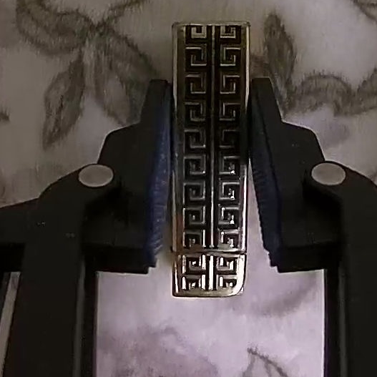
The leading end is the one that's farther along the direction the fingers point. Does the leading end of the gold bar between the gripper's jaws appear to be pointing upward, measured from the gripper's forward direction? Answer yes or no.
Yes.
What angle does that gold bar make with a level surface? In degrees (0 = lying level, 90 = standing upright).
1 degree.
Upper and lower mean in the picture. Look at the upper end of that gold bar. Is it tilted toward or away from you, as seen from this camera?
Toward.
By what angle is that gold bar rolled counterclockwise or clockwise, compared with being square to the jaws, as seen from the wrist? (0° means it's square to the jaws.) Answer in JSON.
{"direction": "CW", "degrees": 1}
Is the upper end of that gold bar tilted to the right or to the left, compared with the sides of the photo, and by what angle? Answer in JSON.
{"direction": "right", "degrees": 1}
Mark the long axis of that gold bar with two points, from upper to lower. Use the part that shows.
[212, 22] and [205, 297]
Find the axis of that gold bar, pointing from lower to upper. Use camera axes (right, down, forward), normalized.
[0.02, -0.97, -0.26]
